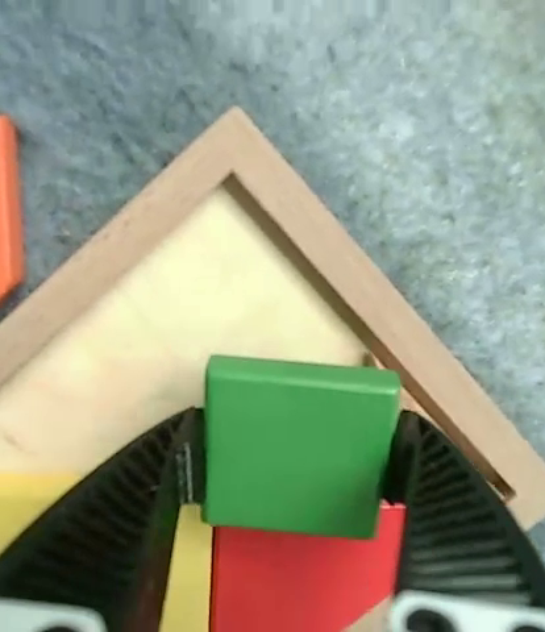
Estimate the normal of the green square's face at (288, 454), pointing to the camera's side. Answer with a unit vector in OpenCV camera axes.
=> x=-0.06, y=0.32, z=-0.95
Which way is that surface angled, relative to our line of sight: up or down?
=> Down.
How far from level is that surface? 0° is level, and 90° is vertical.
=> 10 degrees.
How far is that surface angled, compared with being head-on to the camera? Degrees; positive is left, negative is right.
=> 3
